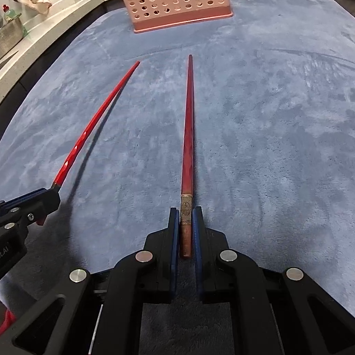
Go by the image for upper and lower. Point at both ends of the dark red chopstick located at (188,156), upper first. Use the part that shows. (191,54) and (185,258)
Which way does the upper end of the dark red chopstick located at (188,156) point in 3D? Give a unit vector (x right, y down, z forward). (0.05, -0.81, 0.58)
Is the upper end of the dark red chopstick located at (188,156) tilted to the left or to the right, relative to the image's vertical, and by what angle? to the right by 2°
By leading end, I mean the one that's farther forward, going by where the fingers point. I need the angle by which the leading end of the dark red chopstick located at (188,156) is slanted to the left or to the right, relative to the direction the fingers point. to the right by 2°
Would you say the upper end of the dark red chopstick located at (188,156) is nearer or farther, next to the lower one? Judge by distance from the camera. farther
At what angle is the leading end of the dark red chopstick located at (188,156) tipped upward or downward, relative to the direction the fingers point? upward by 35°
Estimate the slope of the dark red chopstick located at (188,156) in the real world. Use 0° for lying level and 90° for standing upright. 9°
